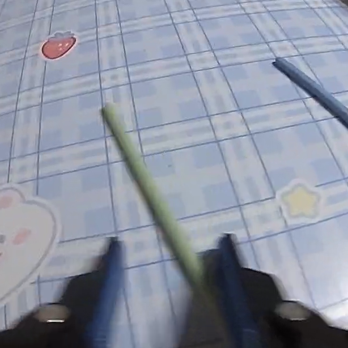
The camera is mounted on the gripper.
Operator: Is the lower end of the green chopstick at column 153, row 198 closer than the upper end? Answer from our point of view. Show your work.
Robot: Ends: lower column 203, row 291; upper column 104, row 105
Axis, upper to lower (right, down, forward): [0.44, 0.74, -0.51]
Result: Yes
